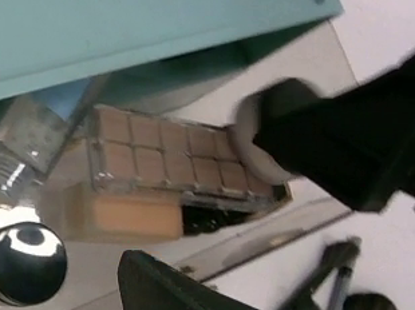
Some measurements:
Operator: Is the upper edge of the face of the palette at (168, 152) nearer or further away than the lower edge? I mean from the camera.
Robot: further away
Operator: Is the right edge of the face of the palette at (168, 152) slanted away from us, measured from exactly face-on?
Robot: yes
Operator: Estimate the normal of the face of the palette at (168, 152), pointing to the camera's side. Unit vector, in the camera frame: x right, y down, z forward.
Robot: x=0.61, y=-0.48, z=-0.63
